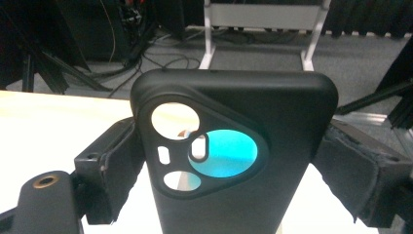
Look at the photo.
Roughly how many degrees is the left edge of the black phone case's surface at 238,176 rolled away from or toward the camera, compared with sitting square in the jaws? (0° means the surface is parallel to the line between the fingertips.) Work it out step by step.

Normal (right, down, forward): (-0.01, 0.50, -0.86)
Line between the fingertips: (1.00, 0.01, 0.01)
Result: 1 degree away

